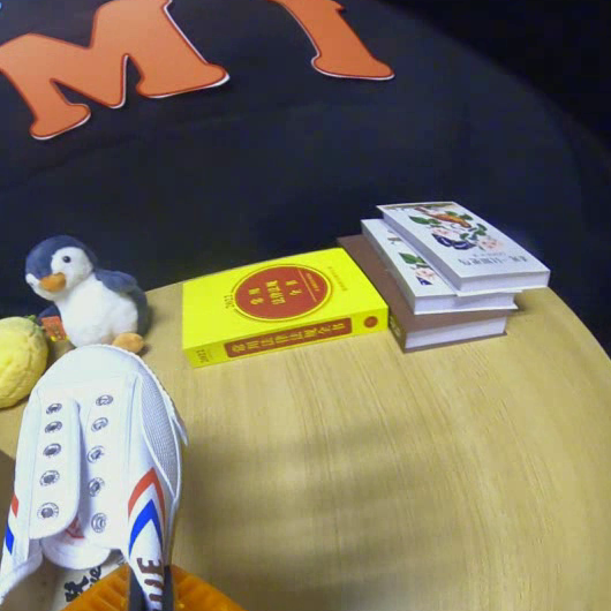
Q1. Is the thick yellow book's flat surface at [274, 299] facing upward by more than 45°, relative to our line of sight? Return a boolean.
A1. True

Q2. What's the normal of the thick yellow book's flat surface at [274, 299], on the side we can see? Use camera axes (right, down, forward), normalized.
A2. [-0.13, -0.78, -0.61]

